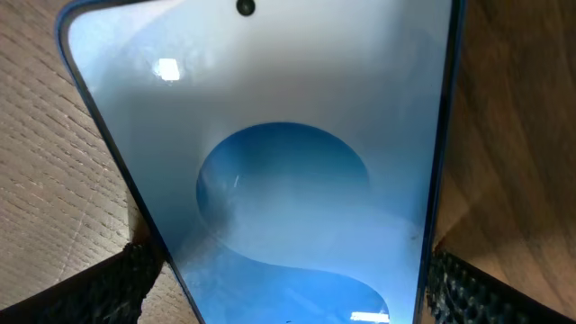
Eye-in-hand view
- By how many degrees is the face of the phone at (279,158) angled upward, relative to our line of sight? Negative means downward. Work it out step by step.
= Normal (right, down, forward): x=-0.02, y=0.49, z=-0.87
Result: -29
